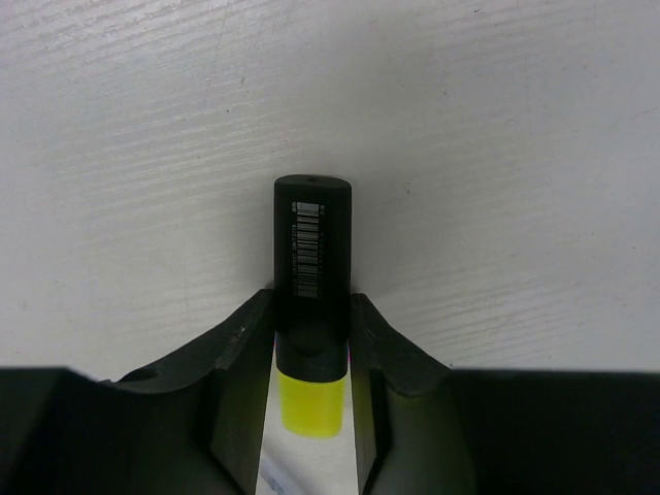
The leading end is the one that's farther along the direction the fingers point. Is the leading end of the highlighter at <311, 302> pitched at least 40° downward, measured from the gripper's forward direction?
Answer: nope
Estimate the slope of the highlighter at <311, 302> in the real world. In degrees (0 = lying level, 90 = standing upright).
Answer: 4°
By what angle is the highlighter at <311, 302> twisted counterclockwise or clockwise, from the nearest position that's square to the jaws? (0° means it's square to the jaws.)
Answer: 0°
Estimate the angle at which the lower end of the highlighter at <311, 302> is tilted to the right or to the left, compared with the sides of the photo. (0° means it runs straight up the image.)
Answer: right by 1°
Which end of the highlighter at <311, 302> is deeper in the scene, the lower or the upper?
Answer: lower
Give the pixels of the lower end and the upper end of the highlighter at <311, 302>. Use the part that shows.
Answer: <313, 438> and <310, 175>
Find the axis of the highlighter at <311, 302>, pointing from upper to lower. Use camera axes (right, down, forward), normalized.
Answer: [-0.01, 0.92, 0.40]
